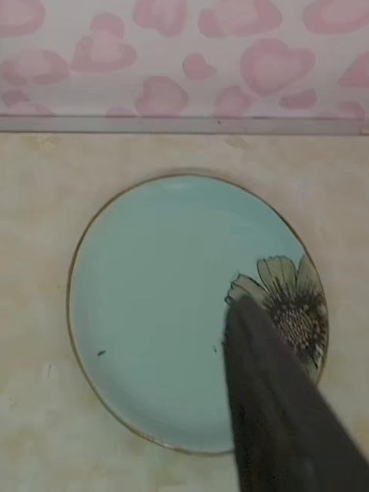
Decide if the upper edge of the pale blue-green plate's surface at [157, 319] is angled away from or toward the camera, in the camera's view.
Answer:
Away
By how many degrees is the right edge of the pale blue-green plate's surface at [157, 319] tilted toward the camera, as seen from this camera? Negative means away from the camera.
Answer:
0
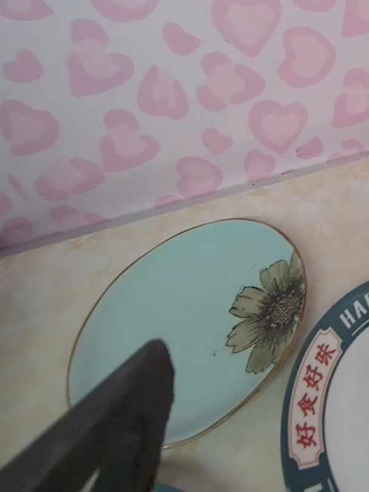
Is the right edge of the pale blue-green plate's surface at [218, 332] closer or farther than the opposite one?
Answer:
Closer
